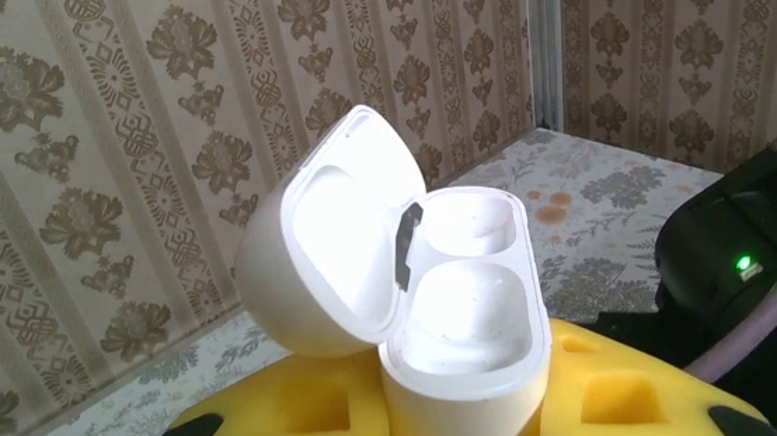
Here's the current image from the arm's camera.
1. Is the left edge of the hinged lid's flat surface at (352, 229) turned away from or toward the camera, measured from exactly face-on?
Toward
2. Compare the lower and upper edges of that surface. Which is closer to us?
Lower
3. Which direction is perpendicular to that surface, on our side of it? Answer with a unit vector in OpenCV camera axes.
[0.79, -0.49, -0.37]
